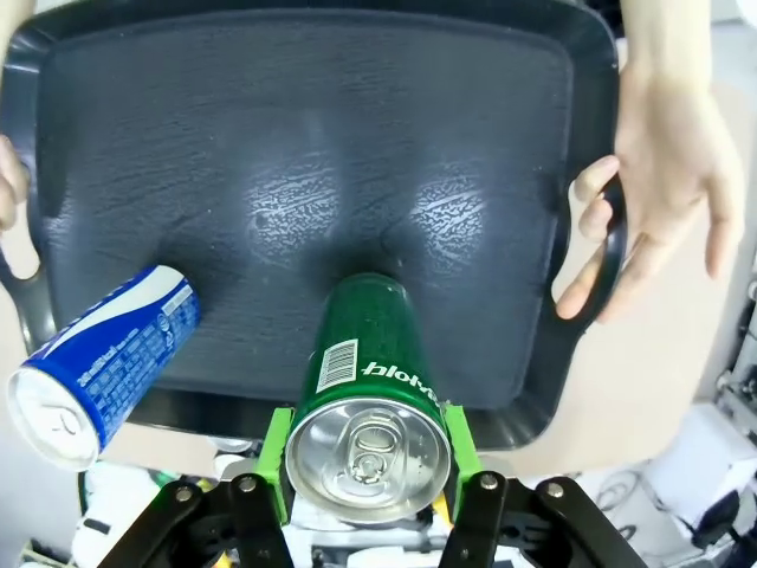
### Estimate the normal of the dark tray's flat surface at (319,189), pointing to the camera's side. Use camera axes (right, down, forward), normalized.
x=0.04, y=0.32, z=-0.95

